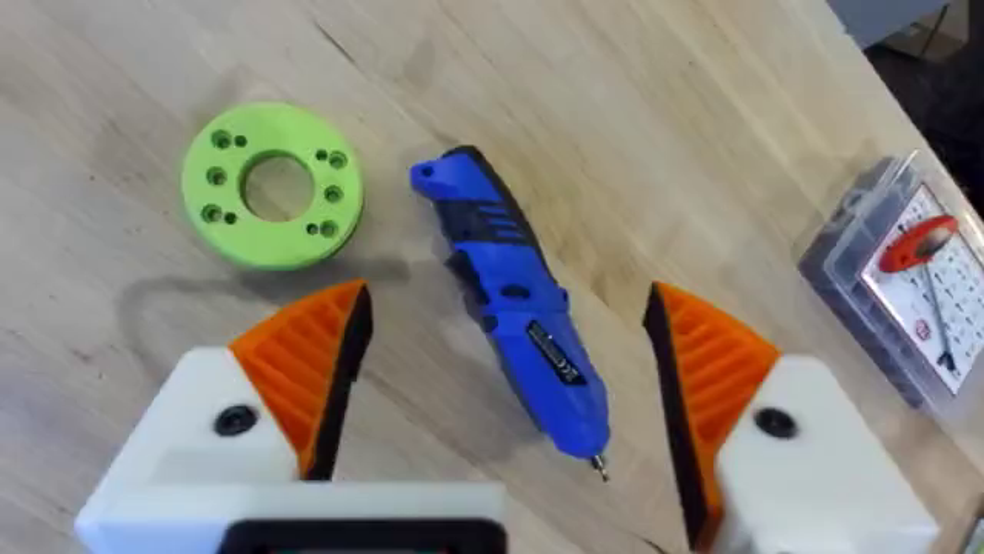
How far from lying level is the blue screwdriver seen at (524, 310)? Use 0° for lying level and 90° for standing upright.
8 deg
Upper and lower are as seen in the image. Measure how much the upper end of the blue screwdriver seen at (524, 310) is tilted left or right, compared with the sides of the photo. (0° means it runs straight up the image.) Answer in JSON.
{"direction": "left", "degrees": 24}
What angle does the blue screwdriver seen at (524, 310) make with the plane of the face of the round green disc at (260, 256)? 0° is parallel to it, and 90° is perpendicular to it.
9 deg
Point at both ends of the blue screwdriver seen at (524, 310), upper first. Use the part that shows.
(451, 147) and (601, 483)
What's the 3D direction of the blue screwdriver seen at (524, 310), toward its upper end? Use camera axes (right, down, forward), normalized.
x=-0.41, y=-0.91, z=0.00
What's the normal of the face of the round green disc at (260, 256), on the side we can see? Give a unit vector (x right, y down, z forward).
x=0.32, y=0.02, z=-0.95
